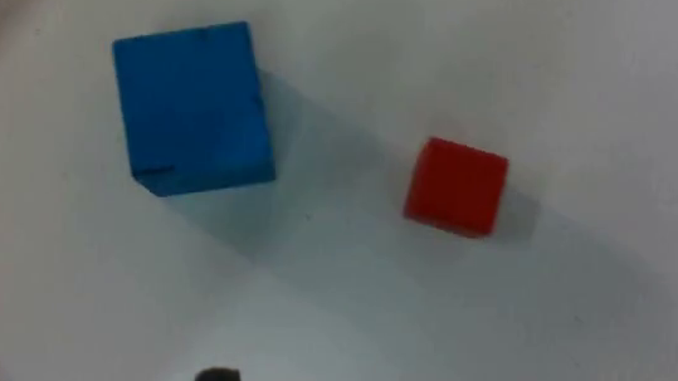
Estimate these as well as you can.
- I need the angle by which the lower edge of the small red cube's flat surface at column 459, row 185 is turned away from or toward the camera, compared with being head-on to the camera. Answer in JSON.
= {"direction": "toward", "degrees": 8}
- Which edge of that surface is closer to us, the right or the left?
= left
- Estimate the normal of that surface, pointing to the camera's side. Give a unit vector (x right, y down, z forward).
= [0.07, -0.12, -0.99]
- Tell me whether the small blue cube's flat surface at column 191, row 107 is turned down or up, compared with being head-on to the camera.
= up
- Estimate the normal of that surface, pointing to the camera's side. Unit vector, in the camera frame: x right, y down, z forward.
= [0.12, -0.18, -0.98]
